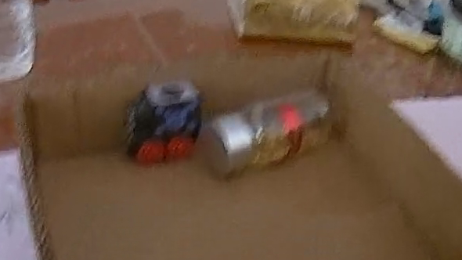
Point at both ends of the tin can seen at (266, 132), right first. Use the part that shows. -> (331, 107) and (201, 159)
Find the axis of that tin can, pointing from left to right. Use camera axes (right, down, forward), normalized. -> [0.83, -0.34, 0.45]
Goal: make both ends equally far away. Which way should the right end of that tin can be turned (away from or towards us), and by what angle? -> Turn it towards us by 30 degrees.
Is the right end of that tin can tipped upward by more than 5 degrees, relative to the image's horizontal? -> Yes.
